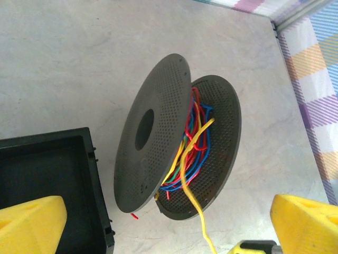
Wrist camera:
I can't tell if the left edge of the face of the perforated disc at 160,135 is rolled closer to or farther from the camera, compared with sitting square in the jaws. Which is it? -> Farther from the camera.
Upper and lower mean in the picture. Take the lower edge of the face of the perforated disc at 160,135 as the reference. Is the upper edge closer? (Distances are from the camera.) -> No.
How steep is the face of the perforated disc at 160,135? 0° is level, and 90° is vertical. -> 87°.
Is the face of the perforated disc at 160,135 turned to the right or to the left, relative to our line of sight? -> To the left.
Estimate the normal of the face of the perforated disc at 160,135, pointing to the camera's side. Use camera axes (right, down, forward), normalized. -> x=-0.83, y=-0.29, z=-0.47
